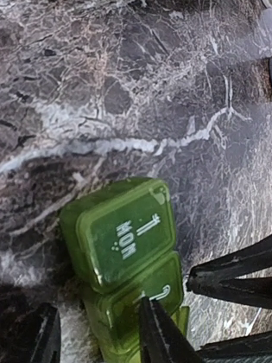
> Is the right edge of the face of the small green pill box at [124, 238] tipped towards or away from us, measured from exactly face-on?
away from us
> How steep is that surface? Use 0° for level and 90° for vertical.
4°
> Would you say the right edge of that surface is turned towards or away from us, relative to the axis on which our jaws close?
away from us
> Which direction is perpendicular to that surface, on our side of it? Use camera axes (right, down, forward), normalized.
x=0.69, y=0.01, z=-0.72
